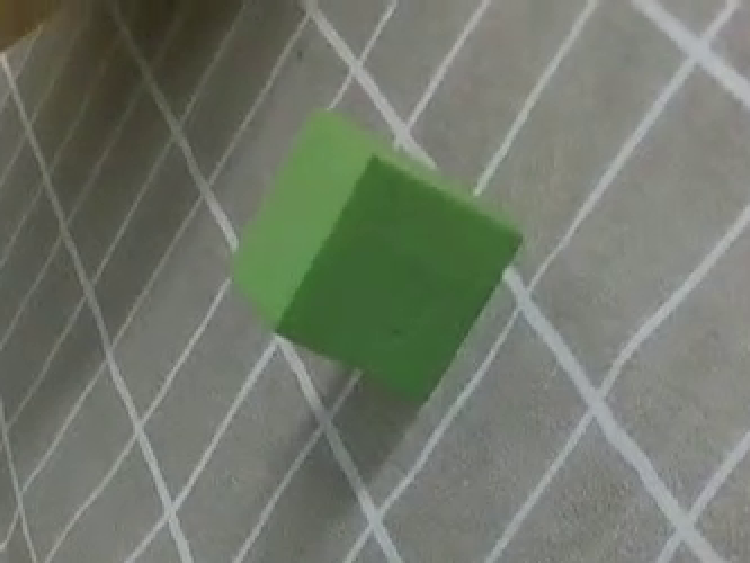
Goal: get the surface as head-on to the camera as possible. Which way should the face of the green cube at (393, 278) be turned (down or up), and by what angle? turn it up by 20 degrees
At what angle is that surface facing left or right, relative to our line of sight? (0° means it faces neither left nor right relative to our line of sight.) right by 19 degrees
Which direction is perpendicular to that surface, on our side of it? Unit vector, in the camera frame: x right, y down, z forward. [0.30, 0.33, -0.90]
